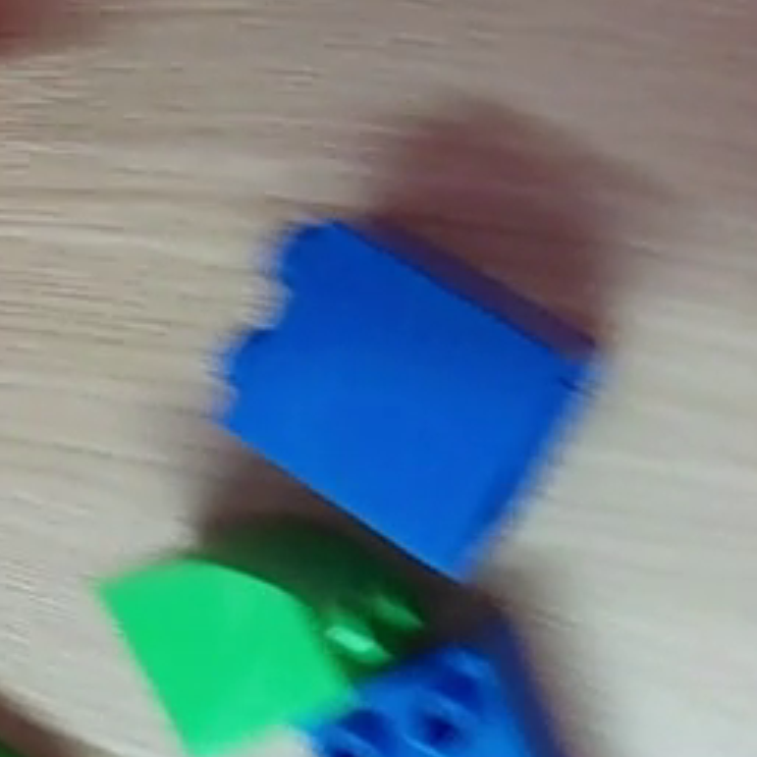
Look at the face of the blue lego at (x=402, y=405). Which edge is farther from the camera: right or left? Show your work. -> Normal (right, down, forward): (-0.31, 0.08, -0.95)
Result: The left edge.
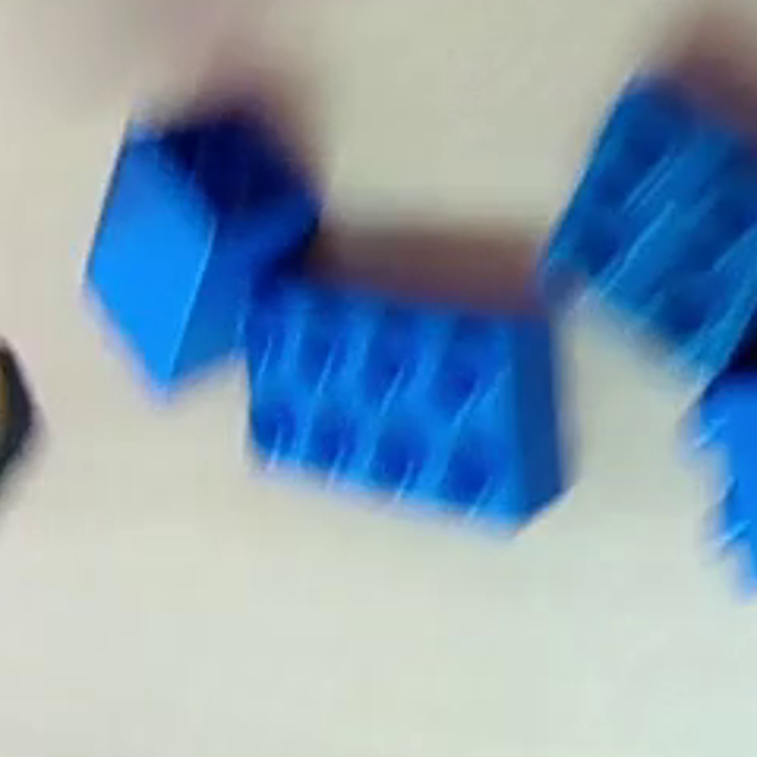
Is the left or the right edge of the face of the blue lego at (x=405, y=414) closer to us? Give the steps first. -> Normal (right, down, forward): (-0.64, 0.21, -0.74)
Result: The right edge.
